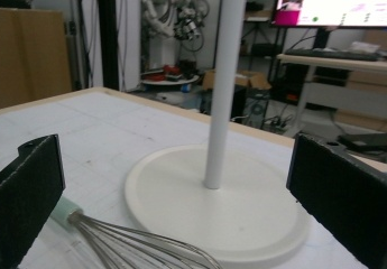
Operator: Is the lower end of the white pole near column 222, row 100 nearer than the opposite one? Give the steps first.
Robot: Ends: lower column 212, row 189; upper column 233, row 0
Axis, upper to lower (right, down, forward): (-0.06, 0.91, 0.40)
Result: No.
